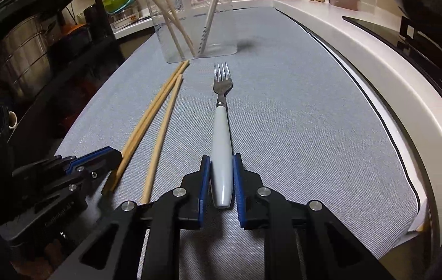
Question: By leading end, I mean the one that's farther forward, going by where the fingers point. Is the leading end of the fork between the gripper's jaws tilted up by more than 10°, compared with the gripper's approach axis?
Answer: yes

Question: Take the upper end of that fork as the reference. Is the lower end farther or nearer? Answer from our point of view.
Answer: nearer

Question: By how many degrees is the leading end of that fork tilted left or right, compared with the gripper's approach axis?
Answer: 0°

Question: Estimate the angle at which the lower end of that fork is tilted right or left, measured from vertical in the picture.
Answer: 0°

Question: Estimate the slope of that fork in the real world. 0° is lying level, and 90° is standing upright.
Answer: 5°

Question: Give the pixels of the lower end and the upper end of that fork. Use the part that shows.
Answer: (221, 208) and (221, 62)

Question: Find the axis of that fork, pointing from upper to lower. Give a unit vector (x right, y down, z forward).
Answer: x=0.00, y=0.73, z=-0.69

